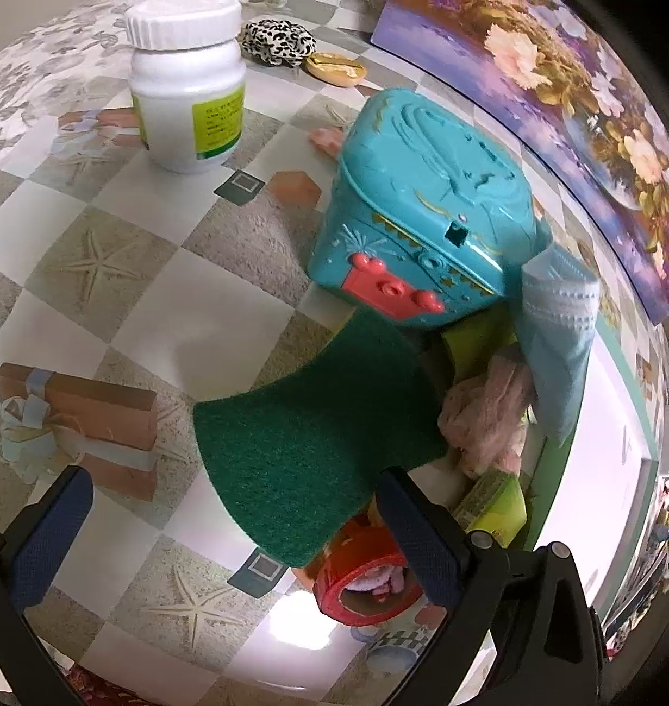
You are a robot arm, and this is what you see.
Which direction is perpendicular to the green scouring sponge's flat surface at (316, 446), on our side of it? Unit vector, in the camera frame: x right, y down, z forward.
(0.34, -0.21, -0.92)

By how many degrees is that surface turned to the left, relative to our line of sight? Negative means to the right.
-17

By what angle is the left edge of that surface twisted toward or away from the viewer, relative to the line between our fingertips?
Toward by 2°.

